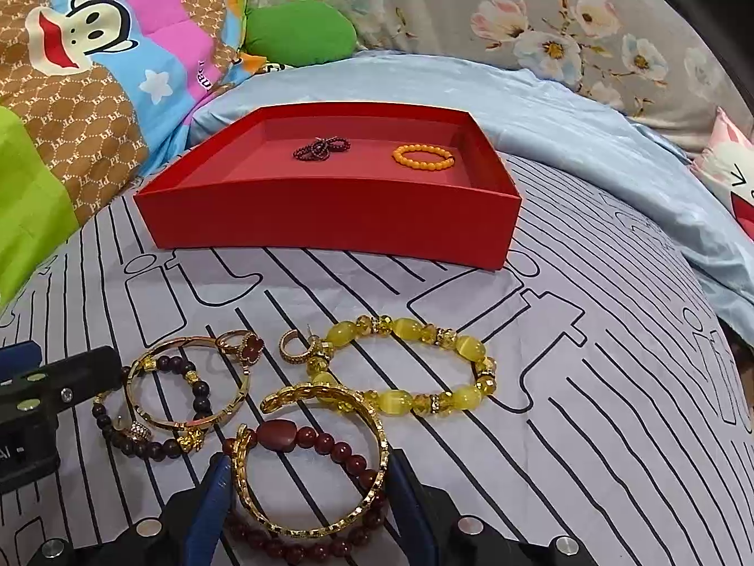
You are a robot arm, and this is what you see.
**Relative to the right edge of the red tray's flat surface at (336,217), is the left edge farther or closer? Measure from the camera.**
farther

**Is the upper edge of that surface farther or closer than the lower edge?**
closer

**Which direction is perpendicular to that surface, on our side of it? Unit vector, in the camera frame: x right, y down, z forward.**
x=-0.13, y=0.67, z=-0.73

